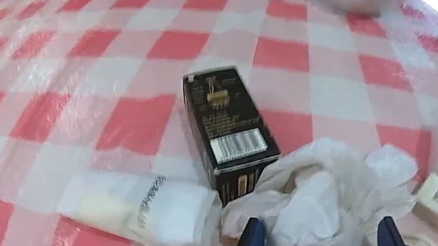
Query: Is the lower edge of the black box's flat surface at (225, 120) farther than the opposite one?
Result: nope
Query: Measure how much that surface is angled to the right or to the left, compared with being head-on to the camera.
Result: 1° left
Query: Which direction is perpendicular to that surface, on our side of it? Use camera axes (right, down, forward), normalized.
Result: x=-0.04, y=-0.69, z=-0.72
